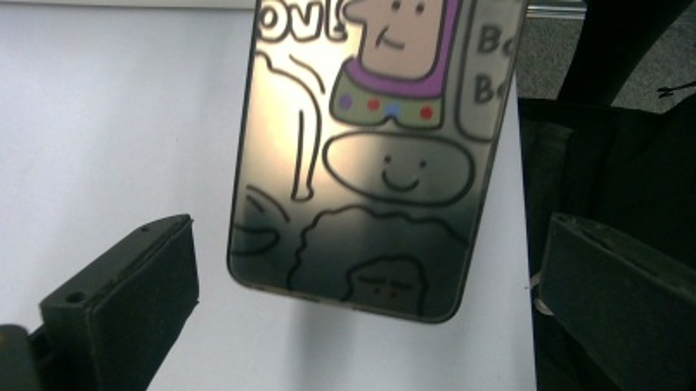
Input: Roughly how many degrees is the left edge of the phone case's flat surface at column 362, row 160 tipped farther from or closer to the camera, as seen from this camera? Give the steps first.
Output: Normal (right, down, forward): (-0.08, 0.10, -0.99)
Result: 2° farther
